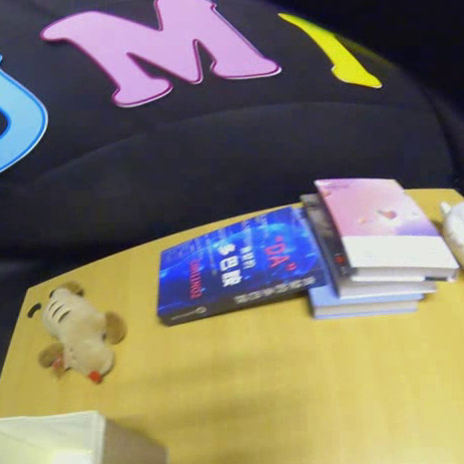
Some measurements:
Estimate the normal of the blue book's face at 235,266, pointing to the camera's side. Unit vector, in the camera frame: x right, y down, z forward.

(-0.42, -0.72, -0.56)

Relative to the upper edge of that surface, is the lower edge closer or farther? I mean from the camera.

Closer

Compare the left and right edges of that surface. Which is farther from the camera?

Left

